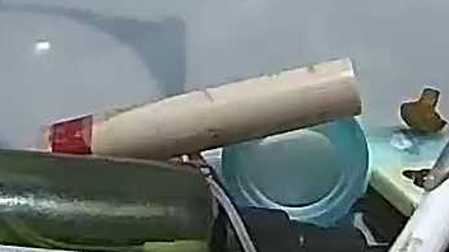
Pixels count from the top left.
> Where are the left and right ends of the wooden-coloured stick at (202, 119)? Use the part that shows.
(45, 150) and (358, 86)
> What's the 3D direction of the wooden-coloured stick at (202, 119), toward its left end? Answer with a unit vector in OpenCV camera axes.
x=-0.98, y=0.20, z=0.05
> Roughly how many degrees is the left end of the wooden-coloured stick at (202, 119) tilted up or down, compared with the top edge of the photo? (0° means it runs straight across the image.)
Down by 12°.
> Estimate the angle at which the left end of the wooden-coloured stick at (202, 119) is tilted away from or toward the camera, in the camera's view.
Away from the camera by 4°.
